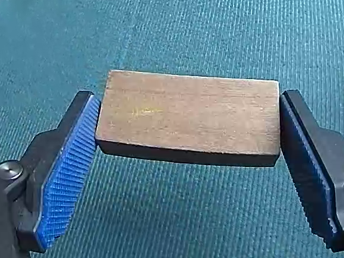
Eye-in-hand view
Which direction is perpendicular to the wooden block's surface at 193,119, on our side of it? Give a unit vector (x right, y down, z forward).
[-0.08, -0.35, -0.93]
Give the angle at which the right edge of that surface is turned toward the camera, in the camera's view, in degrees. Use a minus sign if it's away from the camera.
2
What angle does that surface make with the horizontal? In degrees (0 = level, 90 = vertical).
10°
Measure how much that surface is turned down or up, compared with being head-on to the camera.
22° up
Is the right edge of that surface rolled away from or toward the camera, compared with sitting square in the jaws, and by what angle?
2° toward
